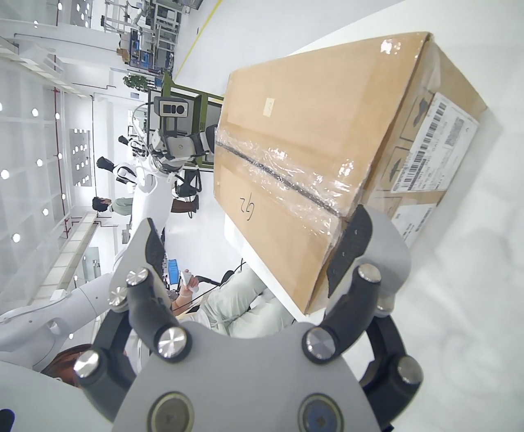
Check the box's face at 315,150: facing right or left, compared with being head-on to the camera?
left
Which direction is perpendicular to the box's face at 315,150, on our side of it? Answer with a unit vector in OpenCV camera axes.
[-0.84, 0.07, -0.55]
